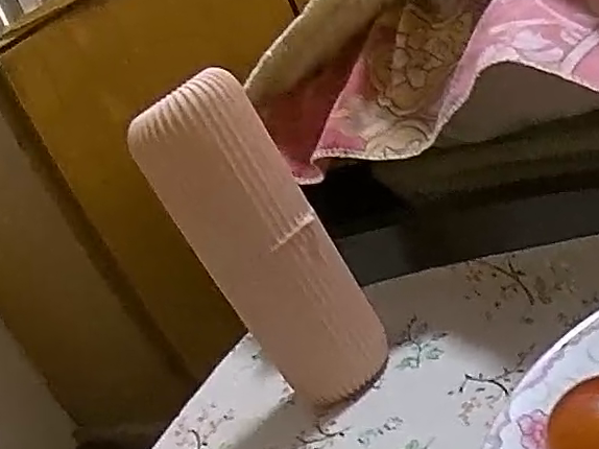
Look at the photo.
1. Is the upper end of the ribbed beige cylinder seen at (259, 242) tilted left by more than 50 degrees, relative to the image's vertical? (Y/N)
N
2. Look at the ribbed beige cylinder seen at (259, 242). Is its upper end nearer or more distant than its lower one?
nearer
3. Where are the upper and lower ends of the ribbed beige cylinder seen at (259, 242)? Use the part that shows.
(172, 90) and (356, 394)
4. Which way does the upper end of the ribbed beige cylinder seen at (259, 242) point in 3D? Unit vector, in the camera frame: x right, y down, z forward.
x=-0.50, y=-0.83, z=-0.25
